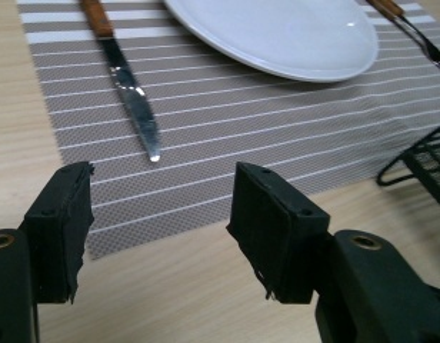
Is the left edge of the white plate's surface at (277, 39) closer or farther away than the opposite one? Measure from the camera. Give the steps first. Normal (right, down, forward): (0.38, -0.53, -0.76)
Result: Closer.
